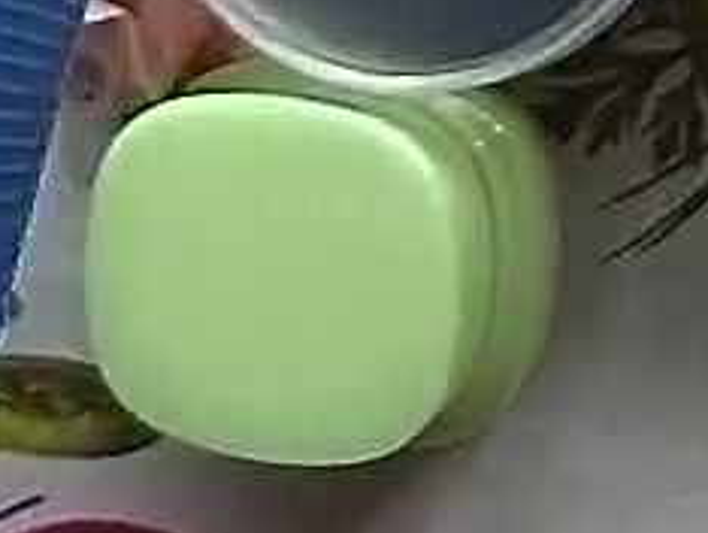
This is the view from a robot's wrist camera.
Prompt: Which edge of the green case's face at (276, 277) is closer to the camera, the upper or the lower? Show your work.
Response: Normal (right, down, forward): (-0.30, 0.14, -0.94)
Result: Upper.

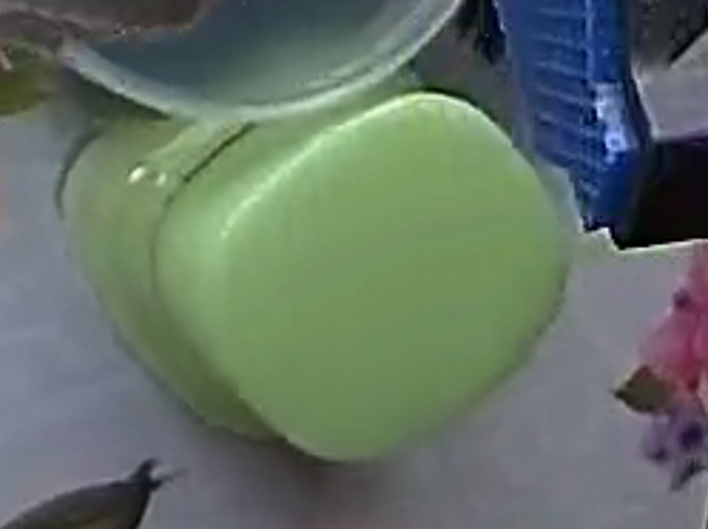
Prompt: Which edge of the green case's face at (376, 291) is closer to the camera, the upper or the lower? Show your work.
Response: Normal (right, down, forward): (0.42, 0.23, -0.88)
Result: Upper.

